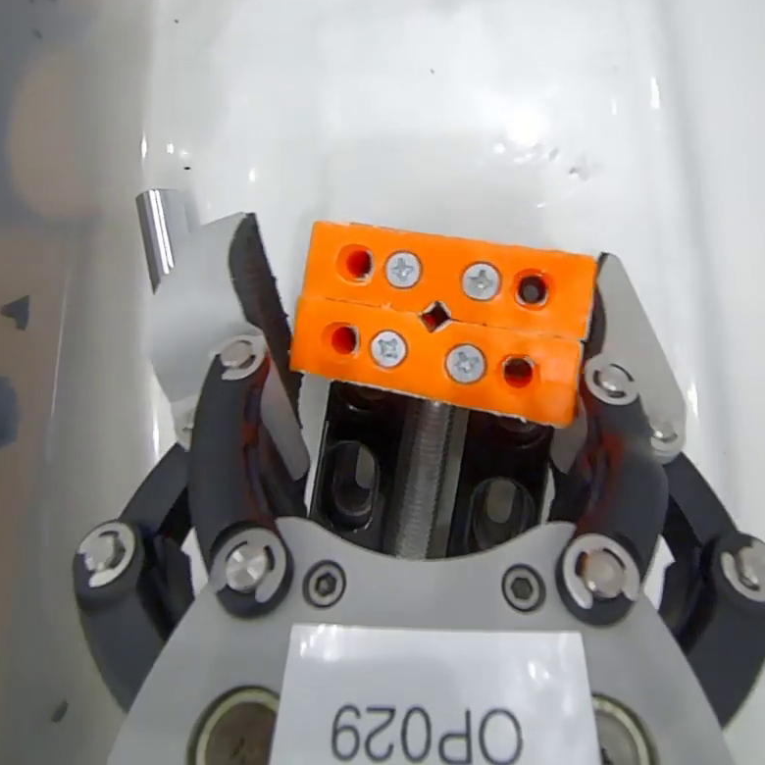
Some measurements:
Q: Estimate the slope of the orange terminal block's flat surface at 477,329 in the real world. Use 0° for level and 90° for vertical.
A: 1 deg
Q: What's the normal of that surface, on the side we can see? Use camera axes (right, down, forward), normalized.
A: x=-0.25, y=0.16, z=-0.95
